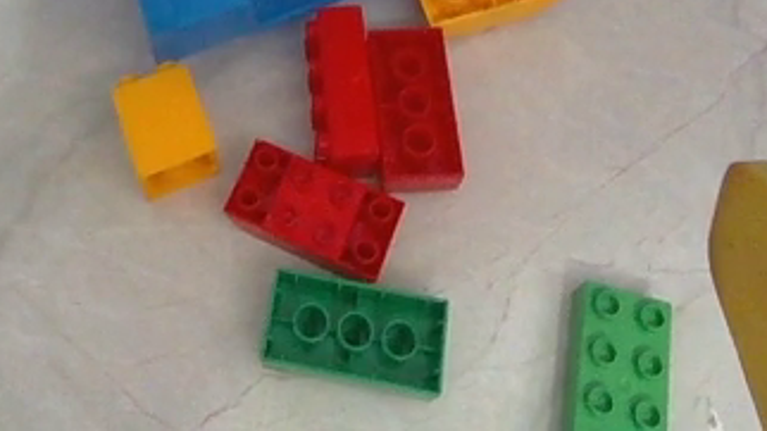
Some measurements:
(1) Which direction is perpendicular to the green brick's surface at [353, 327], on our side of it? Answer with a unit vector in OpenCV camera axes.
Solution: (0.08, -0.19, -0.98)
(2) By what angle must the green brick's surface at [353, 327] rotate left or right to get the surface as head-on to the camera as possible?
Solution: Turn it 3 degrees left
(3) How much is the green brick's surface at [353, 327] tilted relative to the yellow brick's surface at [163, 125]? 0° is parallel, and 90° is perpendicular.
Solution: 3 degrees
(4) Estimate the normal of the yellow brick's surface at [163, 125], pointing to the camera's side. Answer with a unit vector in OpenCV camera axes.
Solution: (0.09, -0.24, -0.97)
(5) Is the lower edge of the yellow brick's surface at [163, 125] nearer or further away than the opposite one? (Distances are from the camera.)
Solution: Nearer
